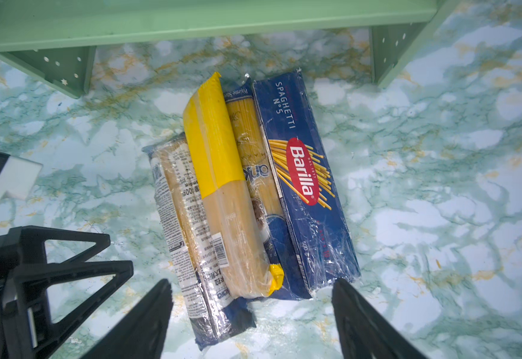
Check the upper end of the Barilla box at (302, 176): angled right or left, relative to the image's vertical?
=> left
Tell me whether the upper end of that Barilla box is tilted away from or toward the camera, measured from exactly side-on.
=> away
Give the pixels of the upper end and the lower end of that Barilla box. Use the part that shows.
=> (272, 73) and (334, 287)
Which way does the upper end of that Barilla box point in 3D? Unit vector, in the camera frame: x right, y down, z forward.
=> [-0.24, -0.95, 0.19]
